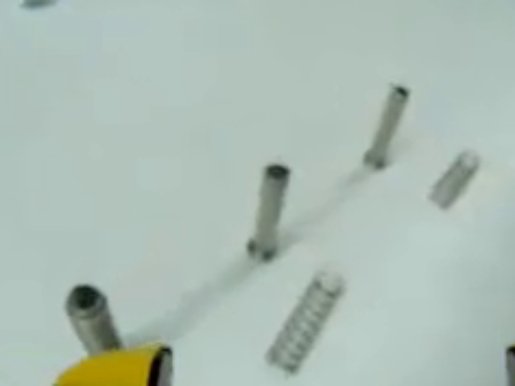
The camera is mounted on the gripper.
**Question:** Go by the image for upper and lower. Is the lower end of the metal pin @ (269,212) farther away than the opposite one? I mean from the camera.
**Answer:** Yes.

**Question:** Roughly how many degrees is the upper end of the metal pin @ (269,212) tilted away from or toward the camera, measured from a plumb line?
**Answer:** 0°.

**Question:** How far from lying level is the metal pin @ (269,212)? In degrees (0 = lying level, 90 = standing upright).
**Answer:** 89°.

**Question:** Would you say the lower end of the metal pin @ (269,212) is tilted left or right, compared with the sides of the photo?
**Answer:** Left.

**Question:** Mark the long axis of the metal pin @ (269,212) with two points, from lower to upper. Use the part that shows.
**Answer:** (261,260) and (277,164)

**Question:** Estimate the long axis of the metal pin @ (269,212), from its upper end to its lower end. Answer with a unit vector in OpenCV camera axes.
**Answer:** (-0.10, 0.68, 0.72)

